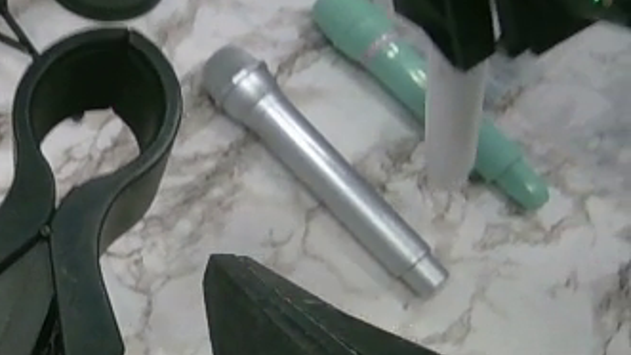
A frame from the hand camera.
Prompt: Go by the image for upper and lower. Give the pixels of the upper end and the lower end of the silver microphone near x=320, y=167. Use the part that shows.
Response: x=212, y=56 and x=437, y=289

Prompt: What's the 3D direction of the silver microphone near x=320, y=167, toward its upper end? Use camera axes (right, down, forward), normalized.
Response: (-0.67, -0.74, 0.08)

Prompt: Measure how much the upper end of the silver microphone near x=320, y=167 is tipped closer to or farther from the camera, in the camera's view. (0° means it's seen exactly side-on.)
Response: Farther by 5°.

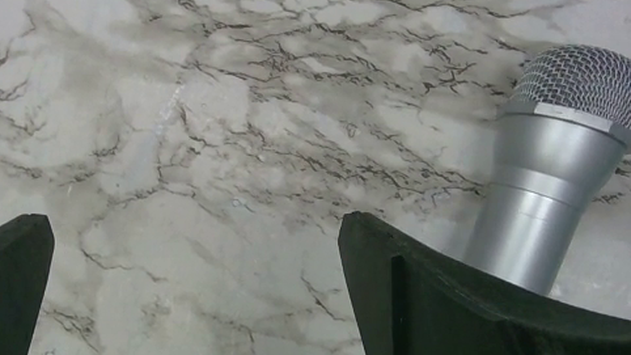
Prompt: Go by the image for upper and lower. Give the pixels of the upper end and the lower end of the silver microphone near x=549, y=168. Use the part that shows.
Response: x=589, y=46 and x=510, y=283

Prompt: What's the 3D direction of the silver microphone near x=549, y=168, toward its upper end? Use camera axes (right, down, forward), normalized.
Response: (0.27, -0.96, -0.11)

